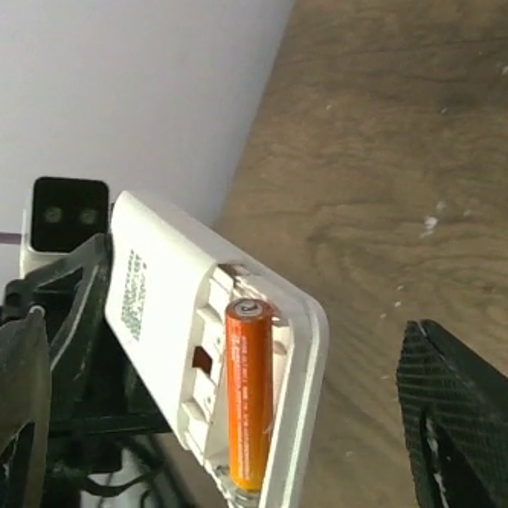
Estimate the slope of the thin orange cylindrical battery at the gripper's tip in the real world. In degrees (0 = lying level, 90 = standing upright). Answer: 25 degrees.
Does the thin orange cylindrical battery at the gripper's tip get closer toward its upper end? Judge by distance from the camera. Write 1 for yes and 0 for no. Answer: 1
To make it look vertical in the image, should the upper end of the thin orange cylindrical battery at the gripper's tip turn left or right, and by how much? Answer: Turn it right by 1 degree.
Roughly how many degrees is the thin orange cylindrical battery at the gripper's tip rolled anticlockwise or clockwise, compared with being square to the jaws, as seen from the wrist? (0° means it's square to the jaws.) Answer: Anticlockwise by 1 degree.
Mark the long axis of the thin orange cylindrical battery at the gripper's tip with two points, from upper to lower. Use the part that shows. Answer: (248, 299) and (251, 491)
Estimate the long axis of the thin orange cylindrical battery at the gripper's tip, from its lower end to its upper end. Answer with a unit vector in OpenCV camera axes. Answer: [-0.01, -0.92, -0.39]
